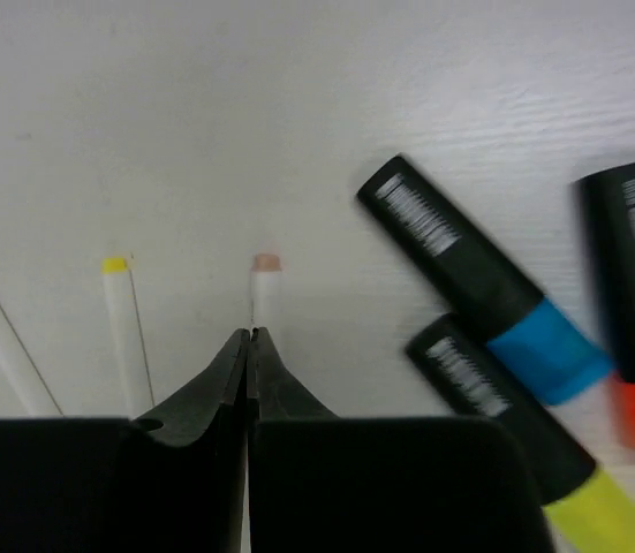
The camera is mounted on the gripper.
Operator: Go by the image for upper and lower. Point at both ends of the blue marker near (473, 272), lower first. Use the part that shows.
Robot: (582, 390) and (378, 171)
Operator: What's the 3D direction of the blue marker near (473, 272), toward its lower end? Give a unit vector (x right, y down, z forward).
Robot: [0.65, 0.75, -0.08]
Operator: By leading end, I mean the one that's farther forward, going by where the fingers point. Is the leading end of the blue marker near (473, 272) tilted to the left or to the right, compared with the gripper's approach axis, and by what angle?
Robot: Left by 43 degrees.
